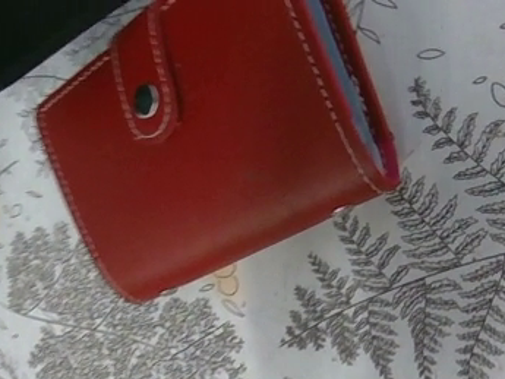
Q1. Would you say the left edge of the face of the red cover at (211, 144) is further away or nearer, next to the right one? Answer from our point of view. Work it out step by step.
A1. Normal (right, down, forward): x=-0.47, y=0.15, z=-0.87
Result: further away

